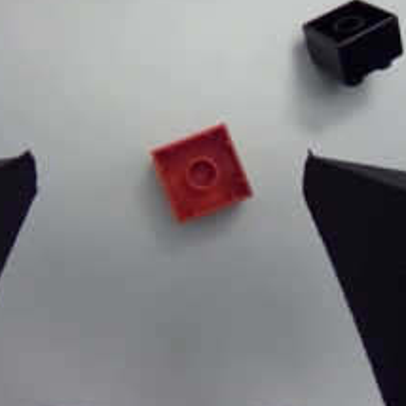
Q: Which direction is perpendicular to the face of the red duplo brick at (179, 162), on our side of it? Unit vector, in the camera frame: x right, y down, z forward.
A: (0.04, 0.04, -1.00)
